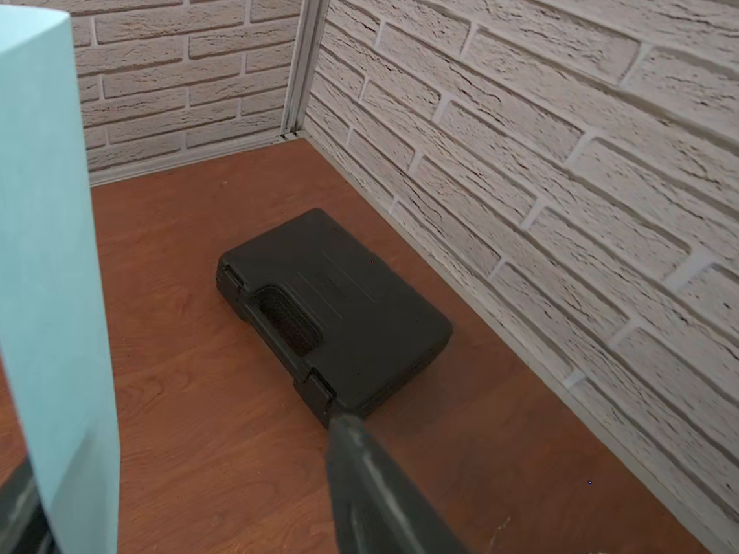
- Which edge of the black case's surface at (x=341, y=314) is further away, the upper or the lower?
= Upper
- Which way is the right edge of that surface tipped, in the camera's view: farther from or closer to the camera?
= Farther
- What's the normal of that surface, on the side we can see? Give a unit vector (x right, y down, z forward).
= x=0.27, y=-0.64, z=-0.72
